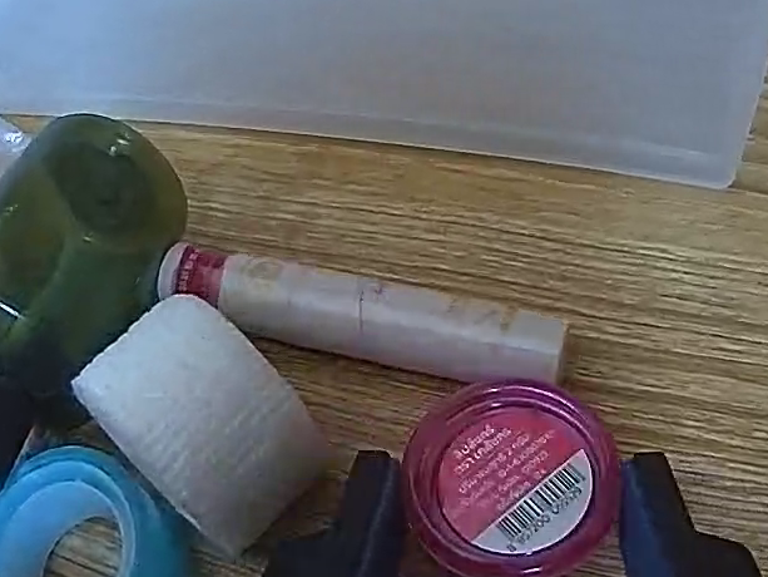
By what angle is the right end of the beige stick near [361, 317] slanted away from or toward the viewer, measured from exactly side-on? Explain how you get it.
Ends: right [565, 362]; left [159, 269]
Axis, left to right (right, down, forward): [0.92, 0.20, -0.32]
Result: toward by 22°
